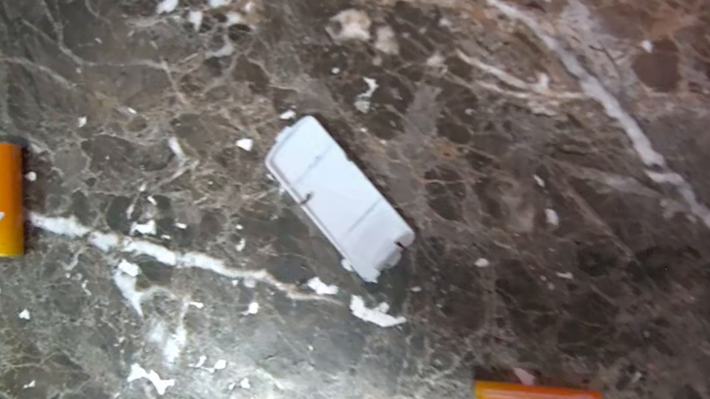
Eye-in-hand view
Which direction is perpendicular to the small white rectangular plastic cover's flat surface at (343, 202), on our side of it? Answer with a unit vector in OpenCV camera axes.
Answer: (-0.18, -0.05, -0.98)
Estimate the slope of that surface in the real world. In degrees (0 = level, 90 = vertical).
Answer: 2°
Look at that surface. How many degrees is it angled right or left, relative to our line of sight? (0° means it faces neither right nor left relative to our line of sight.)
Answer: left by 12°
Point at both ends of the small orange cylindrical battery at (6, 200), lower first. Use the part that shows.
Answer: (7, 257) and (5, 142)
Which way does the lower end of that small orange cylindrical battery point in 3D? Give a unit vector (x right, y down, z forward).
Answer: (0.06, 0.99, -0.10)
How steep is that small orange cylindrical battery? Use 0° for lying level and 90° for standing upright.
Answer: 1°
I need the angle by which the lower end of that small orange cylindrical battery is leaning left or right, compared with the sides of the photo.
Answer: right by 1°
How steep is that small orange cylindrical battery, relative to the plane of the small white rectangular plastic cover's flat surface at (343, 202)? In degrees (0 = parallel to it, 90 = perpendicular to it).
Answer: 3°
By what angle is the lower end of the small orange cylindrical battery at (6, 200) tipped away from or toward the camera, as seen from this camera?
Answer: toward by 7°
